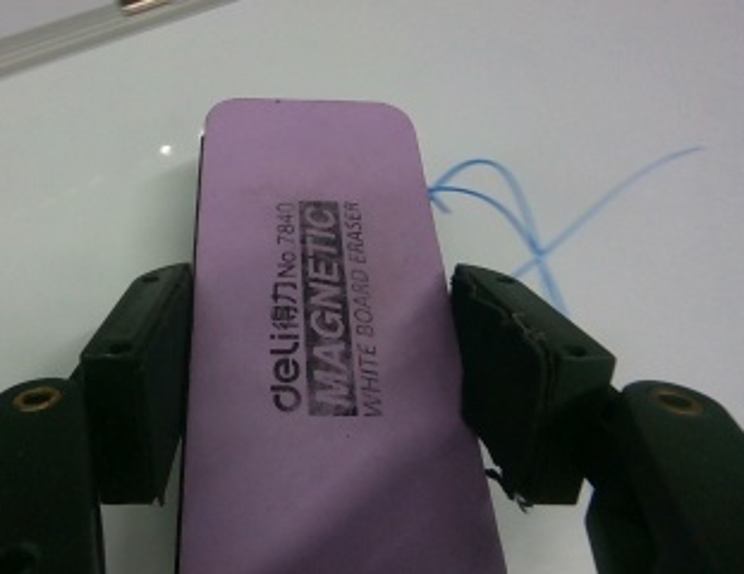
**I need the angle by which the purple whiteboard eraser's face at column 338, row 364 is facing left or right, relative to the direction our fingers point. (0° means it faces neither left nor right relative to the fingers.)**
4° right

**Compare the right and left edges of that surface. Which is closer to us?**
Left

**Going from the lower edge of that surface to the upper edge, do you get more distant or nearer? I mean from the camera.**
More distant

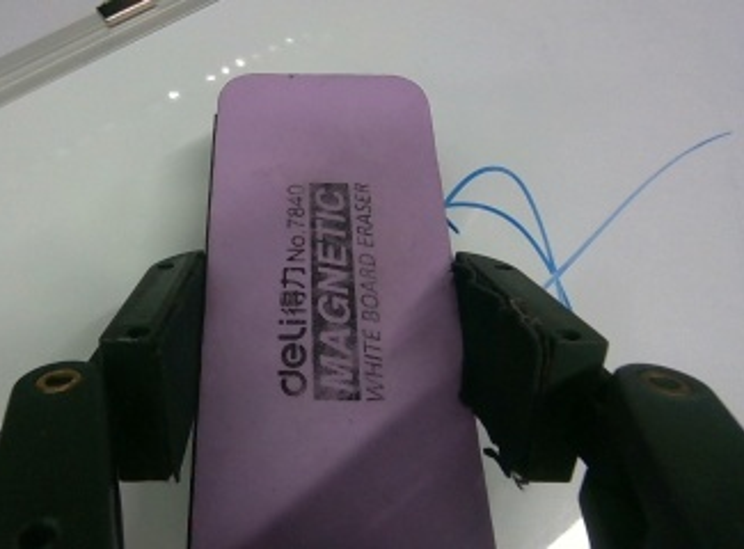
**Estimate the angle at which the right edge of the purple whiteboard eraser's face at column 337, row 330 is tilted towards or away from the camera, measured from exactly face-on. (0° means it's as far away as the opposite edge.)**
7° away

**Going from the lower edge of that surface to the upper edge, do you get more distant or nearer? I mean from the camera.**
More distant

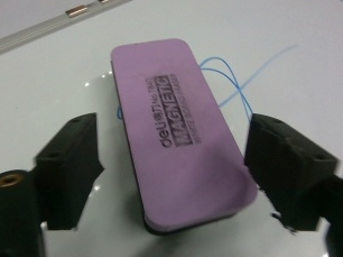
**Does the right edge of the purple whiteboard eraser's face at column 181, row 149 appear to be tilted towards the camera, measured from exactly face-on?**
No

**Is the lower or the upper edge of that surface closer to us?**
Lower

